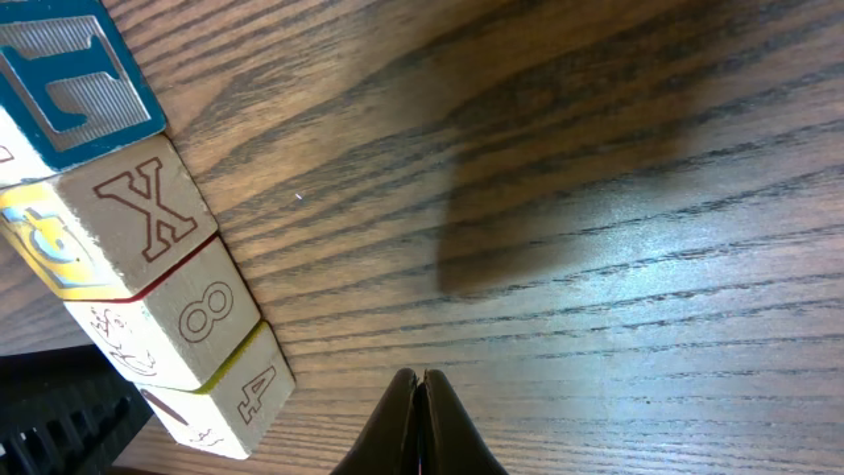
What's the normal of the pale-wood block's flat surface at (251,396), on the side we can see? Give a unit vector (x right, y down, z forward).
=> (0.93, 0.00, -0.36)
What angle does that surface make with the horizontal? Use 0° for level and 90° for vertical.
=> 90 degrees
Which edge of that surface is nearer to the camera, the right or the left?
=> Left
